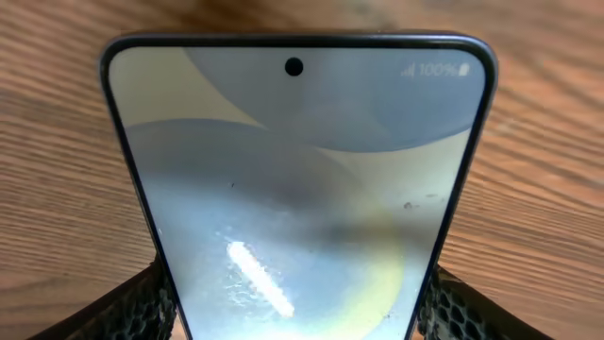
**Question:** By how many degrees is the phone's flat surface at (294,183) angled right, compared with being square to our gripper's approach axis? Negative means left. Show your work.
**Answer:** Normal (right, down, forward): x=-0.01, y=0.50, z=-0.87
Fingers: x=0.01, y=-0.44, z=0.90
Result: 0

